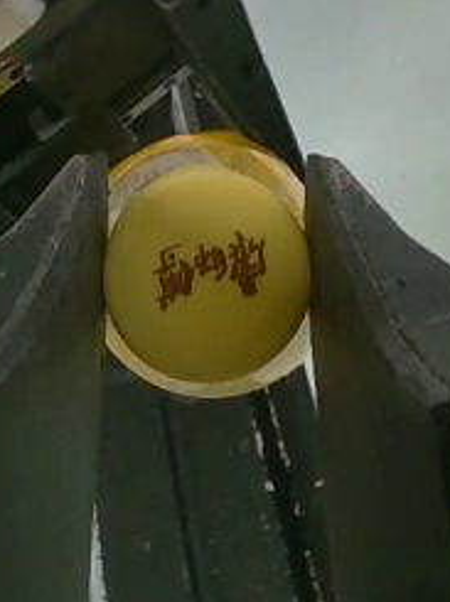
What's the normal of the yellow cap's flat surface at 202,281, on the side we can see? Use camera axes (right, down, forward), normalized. x=0.01, y=0.18, z=-0.98
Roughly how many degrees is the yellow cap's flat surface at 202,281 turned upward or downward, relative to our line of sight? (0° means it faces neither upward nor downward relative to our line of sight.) 9° down
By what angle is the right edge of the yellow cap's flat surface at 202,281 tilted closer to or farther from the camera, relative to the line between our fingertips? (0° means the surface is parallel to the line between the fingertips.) 1° farther
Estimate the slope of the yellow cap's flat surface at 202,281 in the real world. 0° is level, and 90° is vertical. 44°
